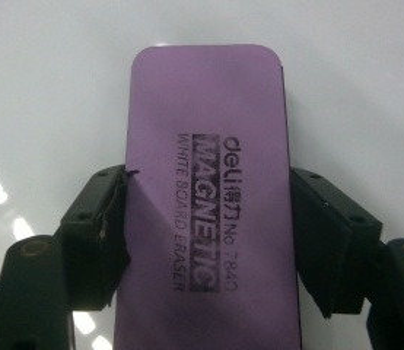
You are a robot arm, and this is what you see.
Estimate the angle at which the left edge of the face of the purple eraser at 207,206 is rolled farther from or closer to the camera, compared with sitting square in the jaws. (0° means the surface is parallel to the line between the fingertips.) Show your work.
Normal (right, down, forward): (0.02, -0.22, -0.98)
Line between the fingertips: (1.00, 0.01, 0.10)
Result: Farther from the camera by 4 degrees
